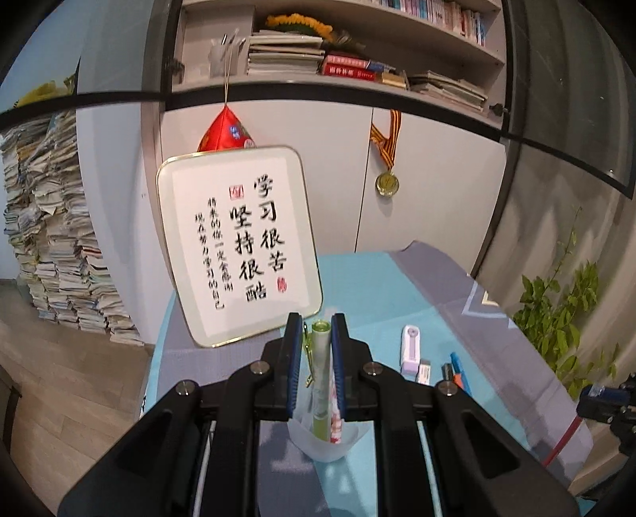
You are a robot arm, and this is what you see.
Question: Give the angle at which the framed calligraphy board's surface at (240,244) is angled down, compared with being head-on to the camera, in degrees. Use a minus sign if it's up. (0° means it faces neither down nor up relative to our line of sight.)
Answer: 2

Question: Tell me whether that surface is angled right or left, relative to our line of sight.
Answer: Right.

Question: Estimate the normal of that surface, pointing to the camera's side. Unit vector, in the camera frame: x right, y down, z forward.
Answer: (0.47, 0.08, -0.88)

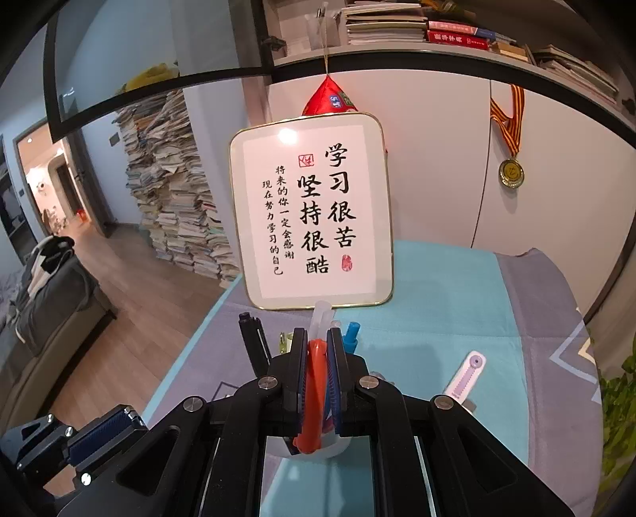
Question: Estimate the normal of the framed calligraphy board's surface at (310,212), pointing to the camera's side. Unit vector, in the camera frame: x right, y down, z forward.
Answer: (-0.11, 0.22, -0.97)

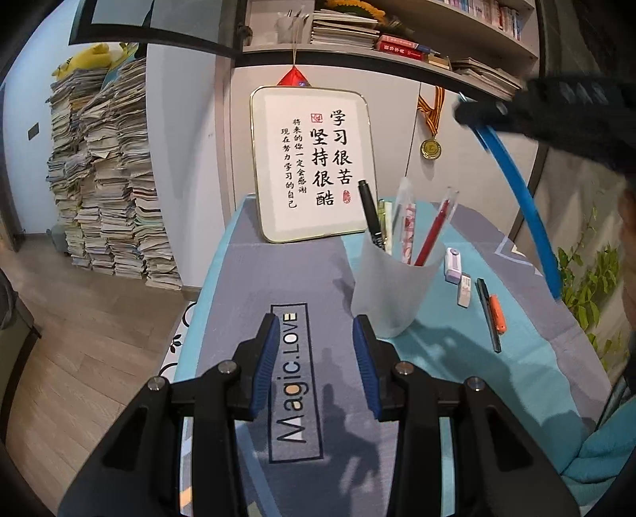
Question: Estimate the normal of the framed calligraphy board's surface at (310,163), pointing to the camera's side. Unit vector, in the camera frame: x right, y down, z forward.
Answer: (0.34, 0.18, -0.92)

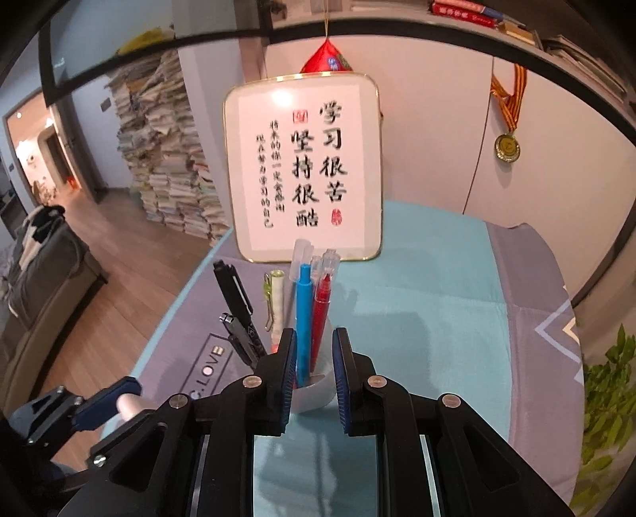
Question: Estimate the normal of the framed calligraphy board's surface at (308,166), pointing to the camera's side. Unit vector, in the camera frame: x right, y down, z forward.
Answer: (-0.08, 0.35, -0.93)

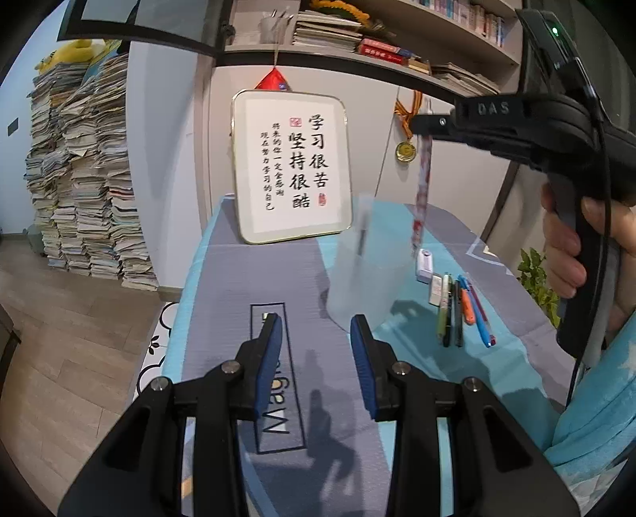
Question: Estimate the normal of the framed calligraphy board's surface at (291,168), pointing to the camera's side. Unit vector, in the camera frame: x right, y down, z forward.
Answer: (0.44, 0.19, -0.88)

